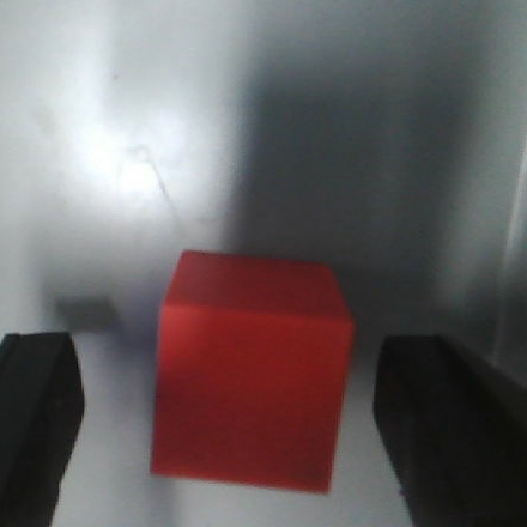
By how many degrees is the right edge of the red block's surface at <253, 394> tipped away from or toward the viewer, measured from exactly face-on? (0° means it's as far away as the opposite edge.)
0°

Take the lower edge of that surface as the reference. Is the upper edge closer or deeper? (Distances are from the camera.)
closer

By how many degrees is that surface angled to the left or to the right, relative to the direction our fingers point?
4° left

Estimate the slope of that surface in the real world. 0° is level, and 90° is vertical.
3°

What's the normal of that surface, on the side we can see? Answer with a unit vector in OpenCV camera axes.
(0.02, 0.26, -0.97)

